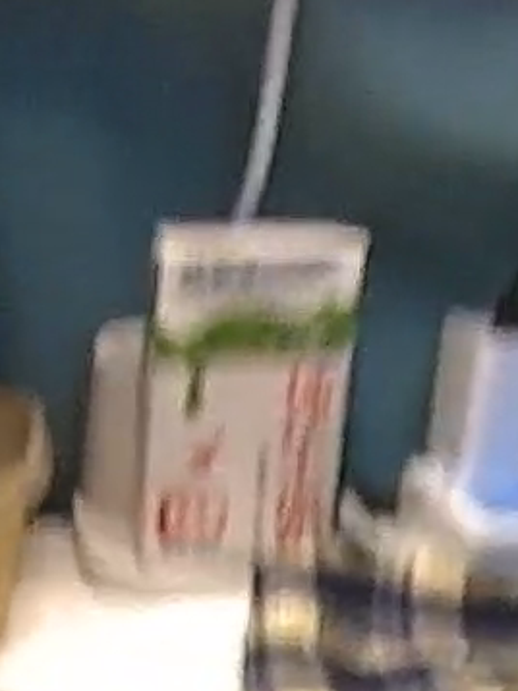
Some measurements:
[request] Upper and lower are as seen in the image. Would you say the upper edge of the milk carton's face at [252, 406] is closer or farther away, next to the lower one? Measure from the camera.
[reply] closer
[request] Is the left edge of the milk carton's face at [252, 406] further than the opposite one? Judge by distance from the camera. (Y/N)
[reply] N
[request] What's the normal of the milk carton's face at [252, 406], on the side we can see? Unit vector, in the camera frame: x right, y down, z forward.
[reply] [0.14, 0.20, -0.97]
